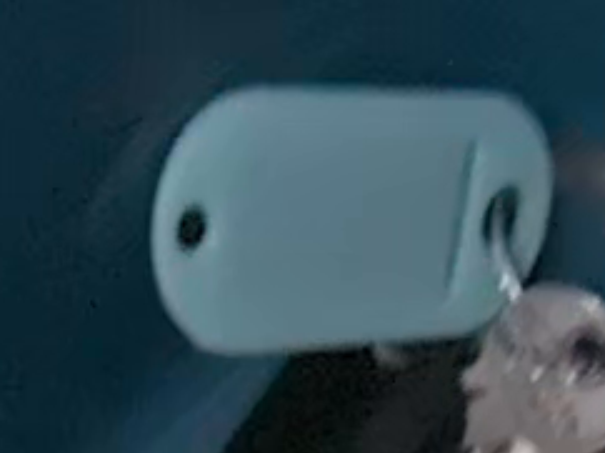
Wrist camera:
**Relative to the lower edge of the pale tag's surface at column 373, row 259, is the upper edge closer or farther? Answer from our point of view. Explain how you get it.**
Normal (right, down, forward): [0.59, 0.22, -0.78]
Result: closer

